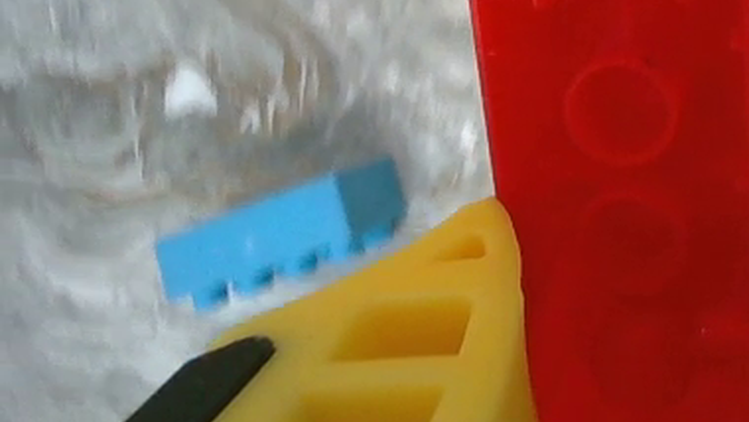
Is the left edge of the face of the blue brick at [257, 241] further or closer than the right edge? Further.
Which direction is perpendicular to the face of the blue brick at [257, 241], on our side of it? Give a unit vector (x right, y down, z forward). (-0.50, 0.20, -0.84)
